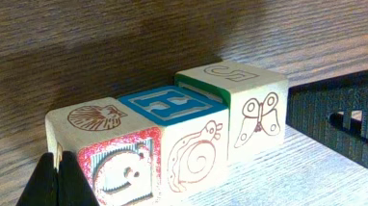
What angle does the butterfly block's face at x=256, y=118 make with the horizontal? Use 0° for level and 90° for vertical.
2 deg
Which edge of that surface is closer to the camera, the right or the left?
left
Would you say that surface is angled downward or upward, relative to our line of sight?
down
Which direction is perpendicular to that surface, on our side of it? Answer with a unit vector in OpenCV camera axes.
[0.65, 0.27, -0.71]
